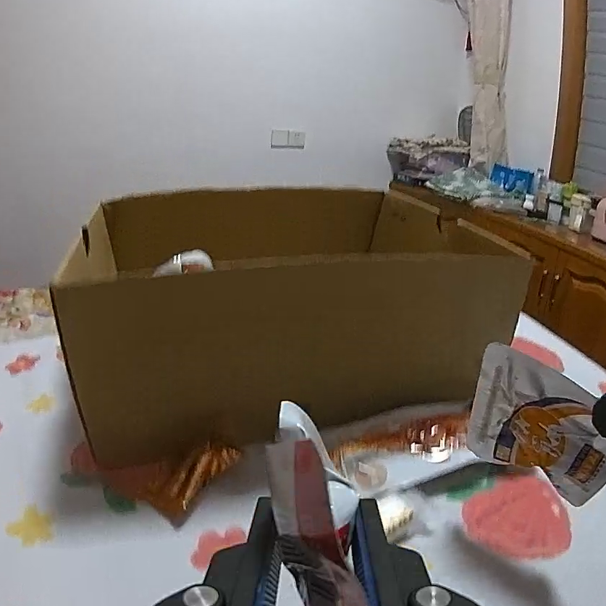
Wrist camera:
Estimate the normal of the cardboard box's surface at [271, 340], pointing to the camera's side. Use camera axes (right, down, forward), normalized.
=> x=0.31, y=0.43, z=-0.85
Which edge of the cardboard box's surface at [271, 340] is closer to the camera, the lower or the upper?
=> upper
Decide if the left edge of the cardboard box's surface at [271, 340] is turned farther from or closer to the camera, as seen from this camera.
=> closer
